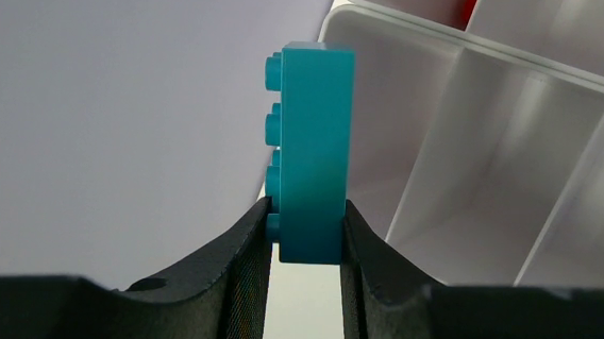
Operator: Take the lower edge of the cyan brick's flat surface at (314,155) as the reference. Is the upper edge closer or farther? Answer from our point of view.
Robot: closer
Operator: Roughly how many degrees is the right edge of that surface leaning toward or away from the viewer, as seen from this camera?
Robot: toward by 1 degree
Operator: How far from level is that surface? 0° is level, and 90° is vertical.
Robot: 40 degrees
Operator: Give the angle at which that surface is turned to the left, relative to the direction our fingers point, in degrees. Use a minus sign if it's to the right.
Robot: -1
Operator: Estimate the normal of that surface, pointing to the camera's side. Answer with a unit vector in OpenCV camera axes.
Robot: x=-0.04, y=0.34, z=-0.94
